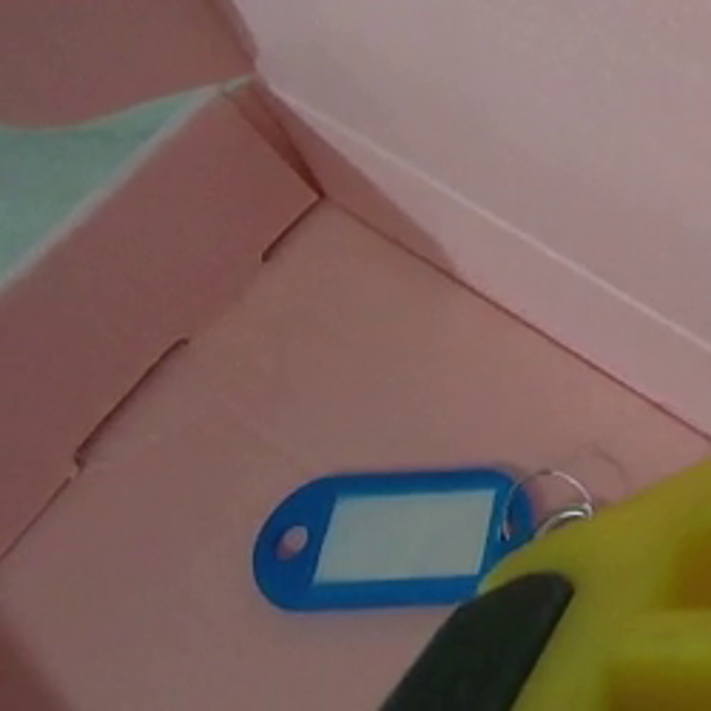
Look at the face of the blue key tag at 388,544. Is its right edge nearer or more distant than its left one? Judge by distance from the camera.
nearer
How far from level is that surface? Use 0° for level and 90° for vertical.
4 deg
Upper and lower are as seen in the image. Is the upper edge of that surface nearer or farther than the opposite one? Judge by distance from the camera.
farther
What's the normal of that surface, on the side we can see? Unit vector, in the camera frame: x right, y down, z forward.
[-0.40, -0.30, -0.86]
